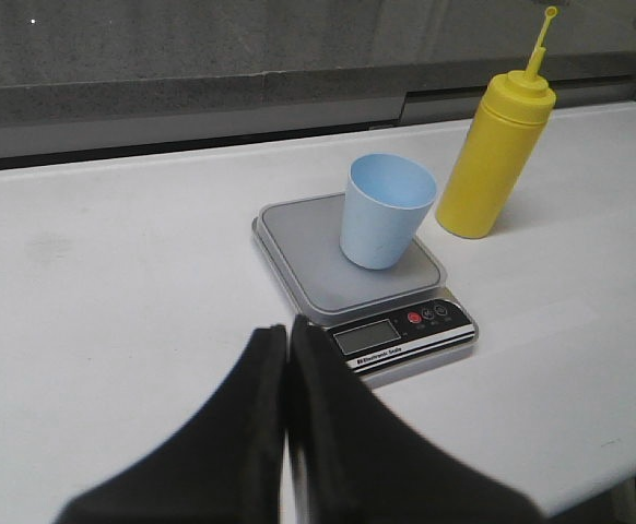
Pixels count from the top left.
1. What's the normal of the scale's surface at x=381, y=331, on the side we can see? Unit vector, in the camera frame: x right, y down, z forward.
[0.21, -0.62, -0.76]
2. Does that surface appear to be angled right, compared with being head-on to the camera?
yes
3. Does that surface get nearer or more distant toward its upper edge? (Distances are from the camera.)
more distant
